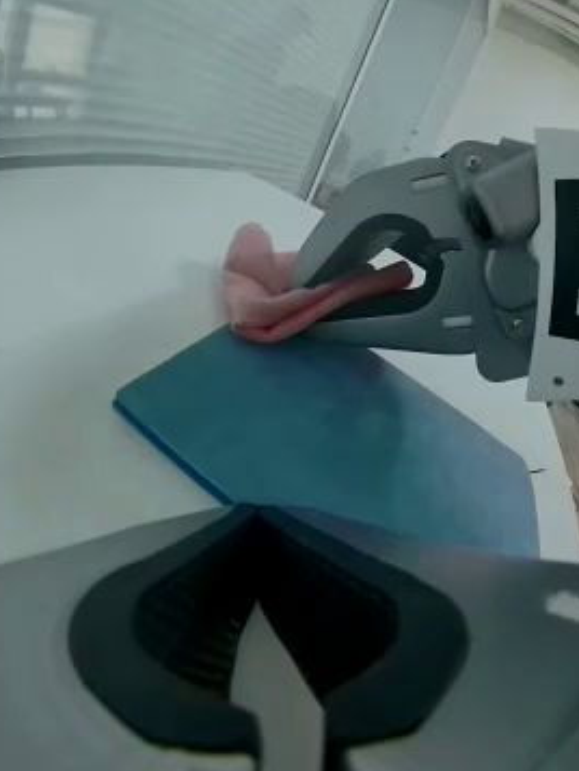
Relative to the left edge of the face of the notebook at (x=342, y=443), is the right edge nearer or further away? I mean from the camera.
further away
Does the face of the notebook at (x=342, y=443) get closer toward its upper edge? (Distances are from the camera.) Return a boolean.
false
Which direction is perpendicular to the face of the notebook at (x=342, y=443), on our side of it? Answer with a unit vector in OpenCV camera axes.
(0.40, -0.65, -0.65)
